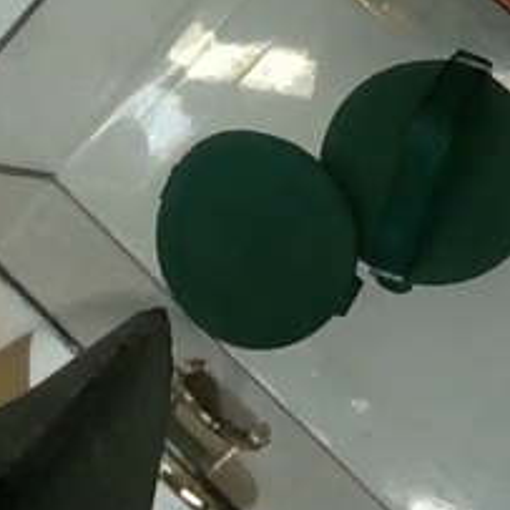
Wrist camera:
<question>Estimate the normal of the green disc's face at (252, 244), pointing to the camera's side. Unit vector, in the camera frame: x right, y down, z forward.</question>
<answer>x=-0.31, y=0.04, z=-0.95</answer>
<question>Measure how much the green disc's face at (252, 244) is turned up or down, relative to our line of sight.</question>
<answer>2 deg down</answer>
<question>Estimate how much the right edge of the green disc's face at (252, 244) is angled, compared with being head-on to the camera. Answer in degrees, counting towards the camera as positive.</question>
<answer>18</answer>
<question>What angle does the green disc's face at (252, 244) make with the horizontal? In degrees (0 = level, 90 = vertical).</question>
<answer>5 deg</answer>
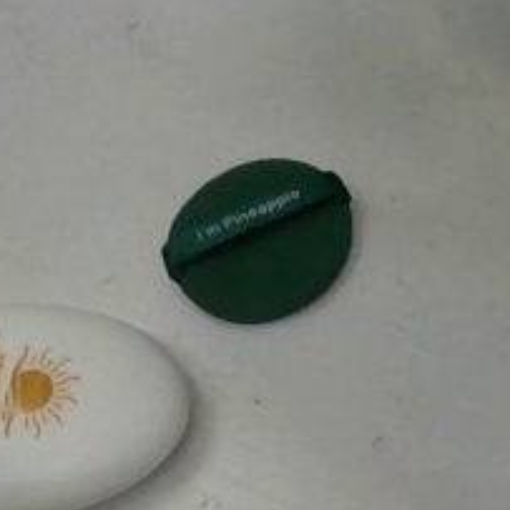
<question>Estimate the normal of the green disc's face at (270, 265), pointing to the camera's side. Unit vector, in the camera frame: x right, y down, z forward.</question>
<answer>x=-0.19, y=-0.38, z=-0.91</answer>
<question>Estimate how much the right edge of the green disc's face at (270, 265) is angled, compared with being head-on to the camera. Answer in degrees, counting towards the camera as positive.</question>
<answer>11</answer>
